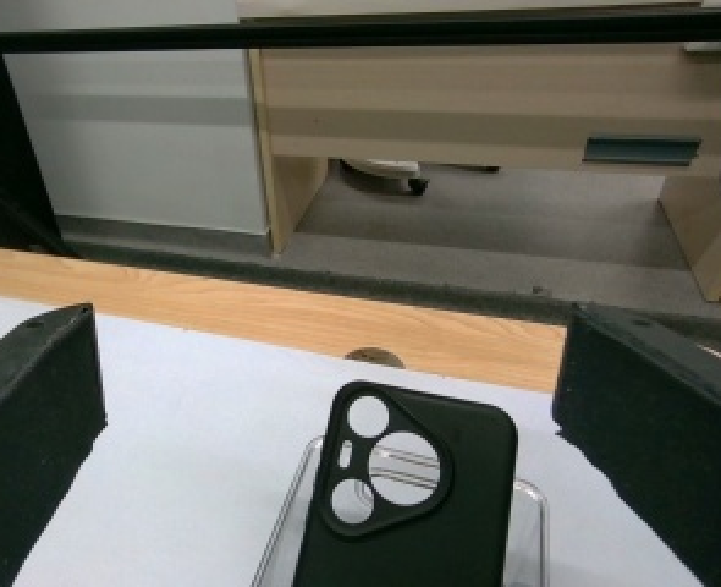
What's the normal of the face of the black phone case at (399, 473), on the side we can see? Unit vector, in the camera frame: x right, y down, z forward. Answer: x=-0.13, y=-0.40, z=-0.91
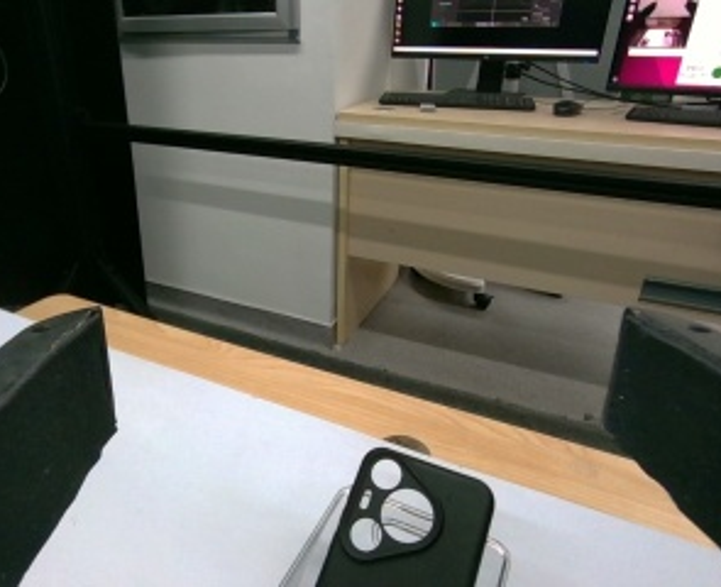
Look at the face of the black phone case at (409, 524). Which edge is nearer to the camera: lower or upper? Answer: lower
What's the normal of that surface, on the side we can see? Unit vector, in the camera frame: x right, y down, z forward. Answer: x=-0.16, y=-0.59, z=-0.79
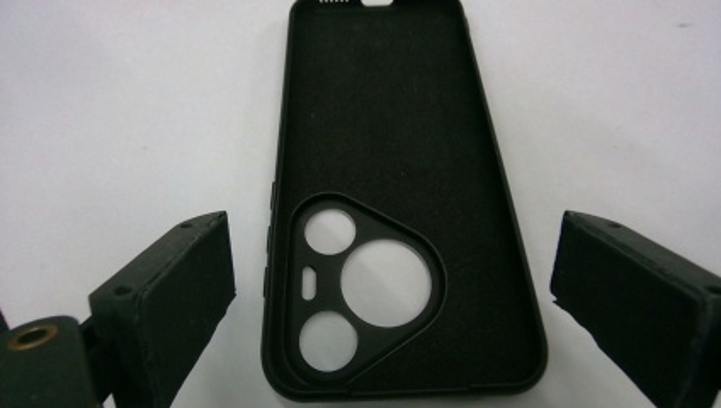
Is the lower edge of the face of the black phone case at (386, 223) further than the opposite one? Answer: no
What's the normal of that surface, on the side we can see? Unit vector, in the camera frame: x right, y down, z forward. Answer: x=-0.02, y=-0.44, z=-0.90
